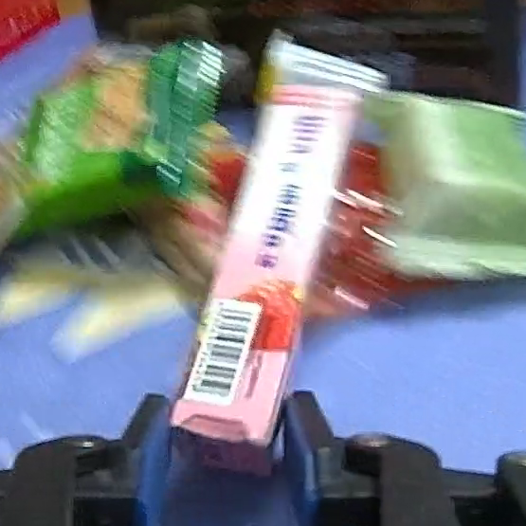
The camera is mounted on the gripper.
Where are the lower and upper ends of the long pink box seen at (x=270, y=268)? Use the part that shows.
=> (x=219, y=466) and (x=317, y=68)
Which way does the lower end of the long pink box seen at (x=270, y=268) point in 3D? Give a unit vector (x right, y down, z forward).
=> [-0.18, 0.72, -0.67]
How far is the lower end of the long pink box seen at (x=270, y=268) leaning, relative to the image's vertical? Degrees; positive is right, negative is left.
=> -14
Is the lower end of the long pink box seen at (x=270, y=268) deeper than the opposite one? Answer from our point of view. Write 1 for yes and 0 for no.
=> 0
